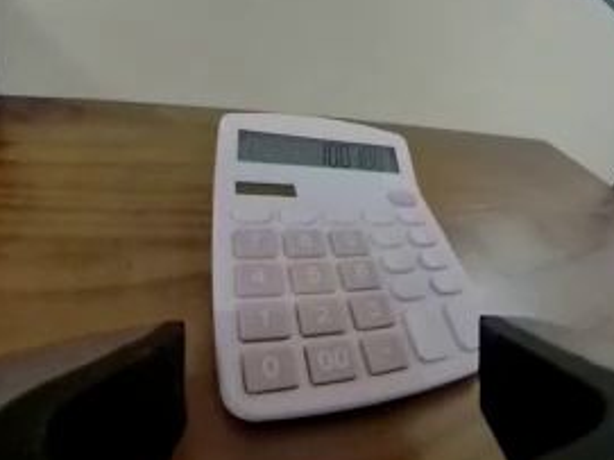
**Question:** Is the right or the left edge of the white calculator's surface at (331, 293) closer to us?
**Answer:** left

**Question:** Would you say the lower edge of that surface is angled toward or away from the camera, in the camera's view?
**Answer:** toward

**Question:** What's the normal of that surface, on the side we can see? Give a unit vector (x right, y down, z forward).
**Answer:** x=0.20, y=-0.61, z=-0.77

